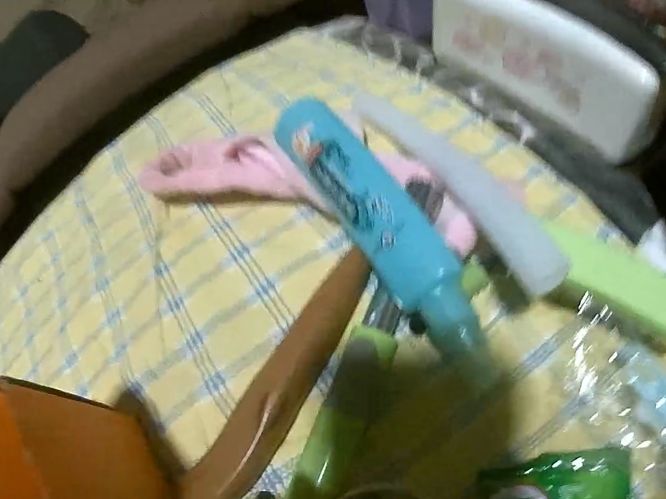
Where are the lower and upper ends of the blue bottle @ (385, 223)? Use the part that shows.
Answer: (469, 350) and (286, 108)
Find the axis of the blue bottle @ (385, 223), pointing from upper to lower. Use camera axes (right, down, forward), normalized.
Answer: x=0.50, y=0.76, z=-0.41
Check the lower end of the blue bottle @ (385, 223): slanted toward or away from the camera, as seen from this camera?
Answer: Toward.
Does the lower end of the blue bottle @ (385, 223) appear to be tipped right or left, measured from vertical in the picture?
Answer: Right.
